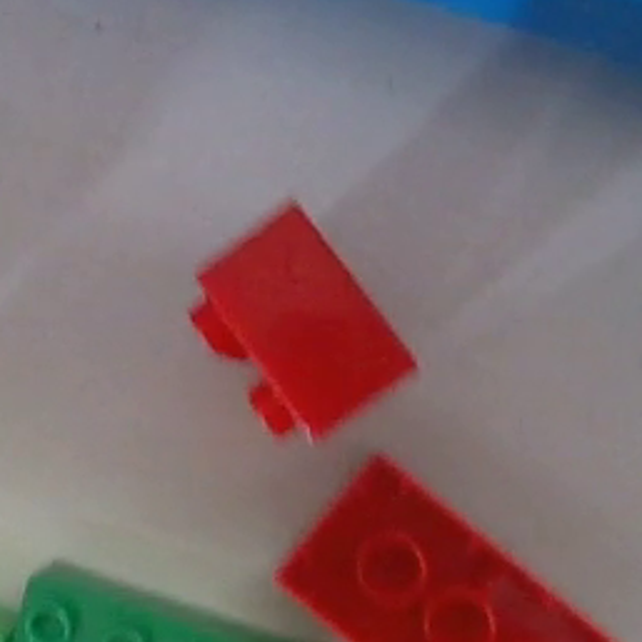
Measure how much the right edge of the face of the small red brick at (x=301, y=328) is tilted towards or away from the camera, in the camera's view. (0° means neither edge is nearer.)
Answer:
Away by 1 degree
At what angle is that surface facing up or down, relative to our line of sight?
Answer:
Up by 4 degrees
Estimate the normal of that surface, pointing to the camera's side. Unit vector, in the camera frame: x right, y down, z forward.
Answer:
(0.04, -0.08, -1.00)
